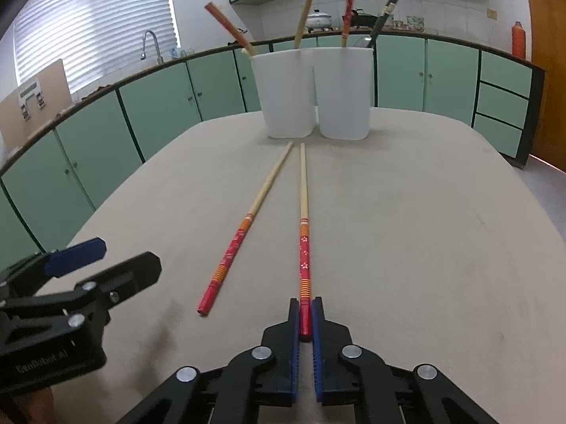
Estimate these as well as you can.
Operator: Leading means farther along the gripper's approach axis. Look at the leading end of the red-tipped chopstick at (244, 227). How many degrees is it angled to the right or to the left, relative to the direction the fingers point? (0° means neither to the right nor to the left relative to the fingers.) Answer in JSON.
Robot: {"direction": "right", "degrees": 13}
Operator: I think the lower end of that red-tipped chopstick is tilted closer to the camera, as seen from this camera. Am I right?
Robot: Yes
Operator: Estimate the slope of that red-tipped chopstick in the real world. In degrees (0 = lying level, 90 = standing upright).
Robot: 0 degrees
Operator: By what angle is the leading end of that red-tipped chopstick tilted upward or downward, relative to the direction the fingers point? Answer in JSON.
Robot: {"direction": "up", "degrees": 31}
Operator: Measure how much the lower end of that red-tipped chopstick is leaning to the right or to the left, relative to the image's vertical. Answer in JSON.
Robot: {"direction": "left", "degrees": 28}
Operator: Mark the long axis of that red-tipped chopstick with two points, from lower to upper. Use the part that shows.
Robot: (201, 315) and (293, 142)
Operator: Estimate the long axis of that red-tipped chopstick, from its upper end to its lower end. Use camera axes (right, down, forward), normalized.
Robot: [-0.25, 0.62, -0.75]
